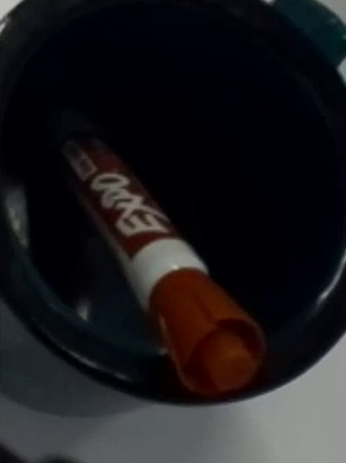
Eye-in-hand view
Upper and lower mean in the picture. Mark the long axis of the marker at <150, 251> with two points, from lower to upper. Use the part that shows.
<244, 387> and <59, 118>
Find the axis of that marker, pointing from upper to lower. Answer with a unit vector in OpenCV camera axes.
x=0.38, y=0.51, z=-0.77
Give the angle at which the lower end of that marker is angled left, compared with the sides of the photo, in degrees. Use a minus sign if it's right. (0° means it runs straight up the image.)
-34
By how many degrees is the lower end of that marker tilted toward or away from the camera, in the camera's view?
toward by 52 degrees
